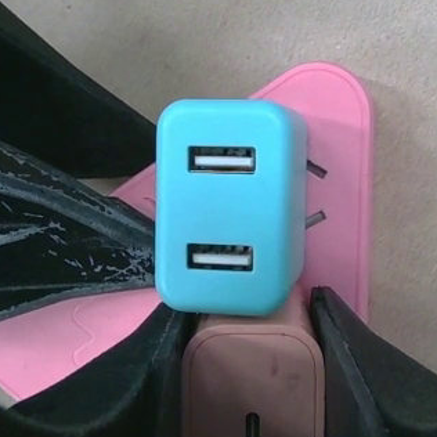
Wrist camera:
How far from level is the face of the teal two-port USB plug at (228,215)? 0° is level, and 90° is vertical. 15°.
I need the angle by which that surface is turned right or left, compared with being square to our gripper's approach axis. 7° left.
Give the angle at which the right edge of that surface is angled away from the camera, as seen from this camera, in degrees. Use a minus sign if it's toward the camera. -8
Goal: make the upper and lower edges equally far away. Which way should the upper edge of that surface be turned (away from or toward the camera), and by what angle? Turn it 5° away from the camera.
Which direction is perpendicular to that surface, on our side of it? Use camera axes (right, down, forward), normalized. x=-0.15, y=0.09, z=-0.98
